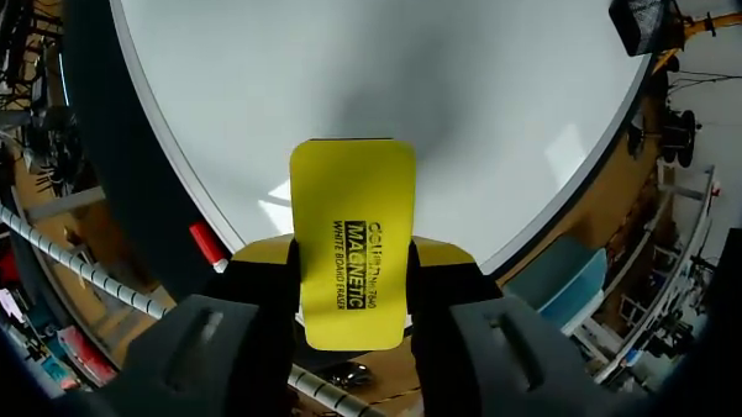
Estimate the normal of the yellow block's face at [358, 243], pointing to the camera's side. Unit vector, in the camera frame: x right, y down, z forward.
(0.06, 0.28, -0.96)
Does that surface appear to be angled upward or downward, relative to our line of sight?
down
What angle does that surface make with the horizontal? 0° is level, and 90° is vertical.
4°
